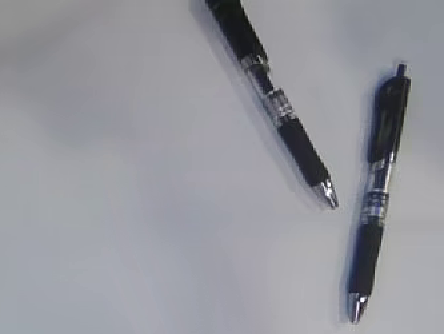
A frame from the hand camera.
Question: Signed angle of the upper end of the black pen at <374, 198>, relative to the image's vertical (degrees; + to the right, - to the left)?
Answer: 10

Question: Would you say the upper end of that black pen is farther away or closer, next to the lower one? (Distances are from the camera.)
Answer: Farther away.

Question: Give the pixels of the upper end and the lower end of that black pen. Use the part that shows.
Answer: <397, 64> and <353, 322>

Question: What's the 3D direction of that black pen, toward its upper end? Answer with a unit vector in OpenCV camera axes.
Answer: x=0.15, y=-0.94, z=0.32

